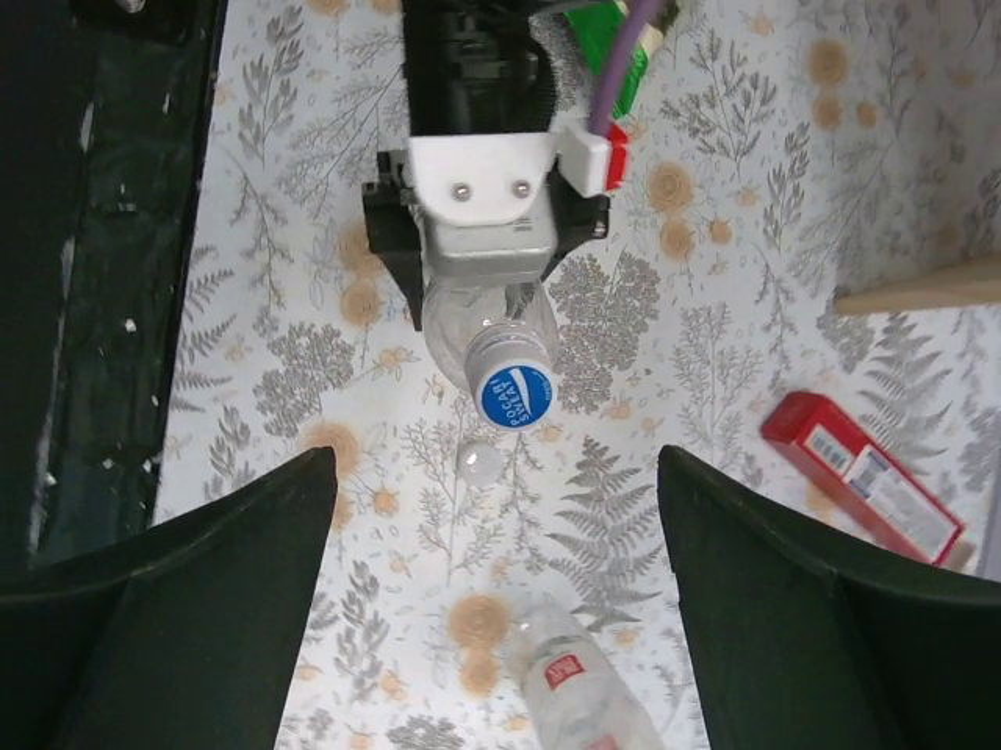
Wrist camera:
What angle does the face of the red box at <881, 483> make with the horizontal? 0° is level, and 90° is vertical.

2°.

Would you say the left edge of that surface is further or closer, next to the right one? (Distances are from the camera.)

Closer.

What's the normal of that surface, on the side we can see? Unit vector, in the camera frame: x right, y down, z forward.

x=0.21, y=0.07, z=-0.98

